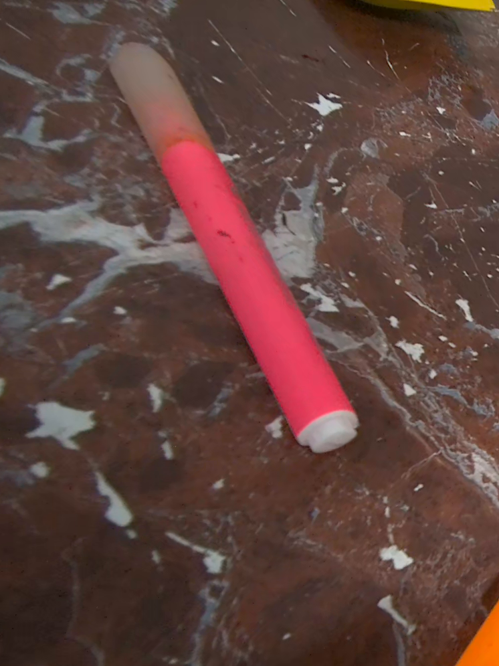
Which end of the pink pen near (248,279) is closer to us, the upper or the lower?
Lower.
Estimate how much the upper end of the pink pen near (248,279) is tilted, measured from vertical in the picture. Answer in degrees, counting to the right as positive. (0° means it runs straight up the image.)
-27
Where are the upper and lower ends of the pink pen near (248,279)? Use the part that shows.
(126,43) and (336,448)
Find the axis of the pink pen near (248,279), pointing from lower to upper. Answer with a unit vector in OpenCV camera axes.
x=-0.31, y=-0.79, z=0.52
